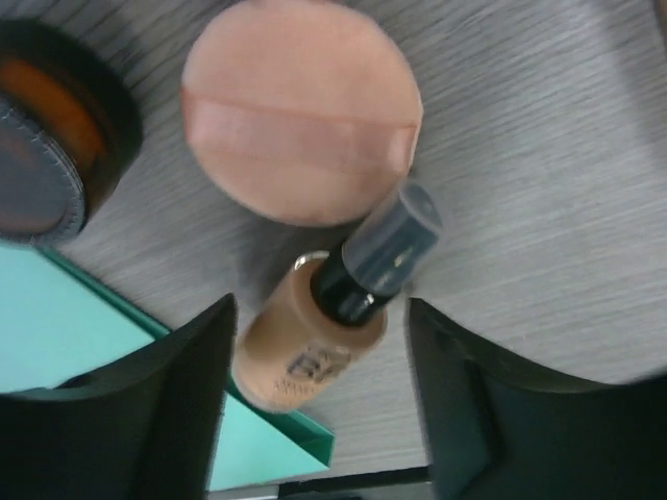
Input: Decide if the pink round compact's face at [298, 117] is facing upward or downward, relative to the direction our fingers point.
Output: Up
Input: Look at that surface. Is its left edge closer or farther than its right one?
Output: Farther
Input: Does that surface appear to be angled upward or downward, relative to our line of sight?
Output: Down
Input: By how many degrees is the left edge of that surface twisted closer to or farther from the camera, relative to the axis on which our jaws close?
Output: Farther by 5°
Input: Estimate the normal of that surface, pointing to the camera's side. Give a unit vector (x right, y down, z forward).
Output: [-0.08, 0.65, -0.76]
